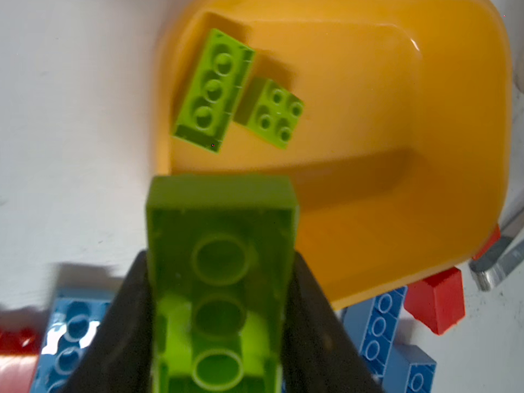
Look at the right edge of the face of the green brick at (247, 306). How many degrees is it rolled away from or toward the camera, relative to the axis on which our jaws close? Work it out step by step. Normal (right, down, forward): [0.14, 0.47, -0.87]
Line between the fingertips: [0.99, -0.03, 0.12]
Result: 1 deg away
